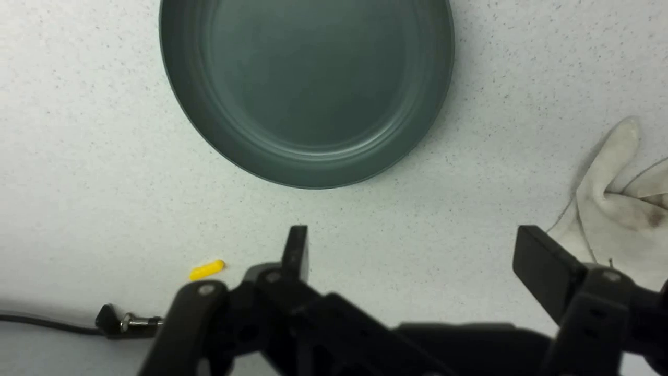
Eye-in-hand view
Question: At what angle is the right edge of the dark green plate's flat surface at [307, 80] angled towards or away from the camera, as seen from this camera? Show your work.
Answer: Normal (right, down, forward): x=-0.11, y=0.52, z=-0.84
Result: 10 degrees towards

